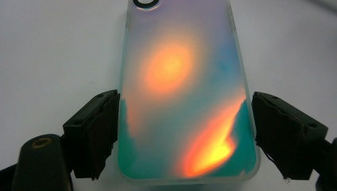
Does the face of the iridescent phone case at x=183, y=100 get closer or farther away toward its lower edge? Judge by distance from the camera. closer
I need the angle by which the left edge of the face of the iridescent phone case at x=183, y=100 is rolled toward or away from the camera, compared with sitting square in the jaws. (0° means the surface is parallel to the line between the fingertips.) away by 2 degrees
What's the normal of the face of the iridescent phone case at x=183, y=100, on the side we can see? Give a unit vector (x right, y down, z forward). [-0.03, -0.35, -0.94]
